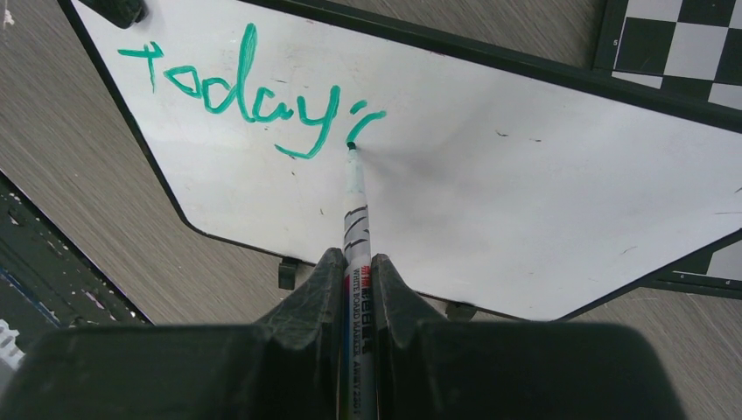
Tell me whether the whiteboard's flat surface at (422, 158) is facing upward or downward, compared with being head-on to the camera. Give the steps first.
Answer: Normal (right, down, forward): (-0.24, 0.81, -0.53)
Result: Down
